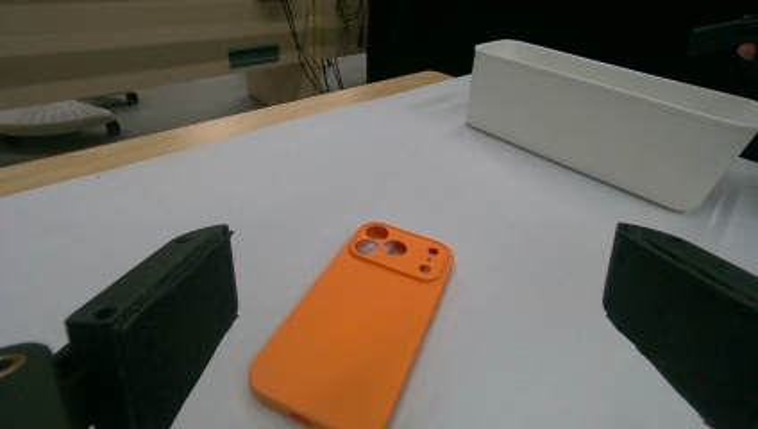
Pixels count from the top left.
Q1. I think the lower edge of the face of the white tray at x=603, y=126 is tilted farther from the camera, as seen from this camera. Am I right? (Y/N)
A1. Y

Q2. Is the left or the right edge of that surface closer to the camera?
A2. the right edge

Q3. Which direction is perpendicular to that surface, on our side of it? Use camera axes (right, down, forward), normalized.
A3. x=-0.70, y=0.41, z=-0.58

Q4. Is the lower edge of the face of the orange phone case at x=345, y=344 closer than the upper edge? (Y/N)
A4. Y

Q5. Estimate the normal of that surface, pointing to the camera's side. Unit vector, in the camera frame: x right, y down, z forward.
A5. x=0.08, y=-0.80, z=-0.60

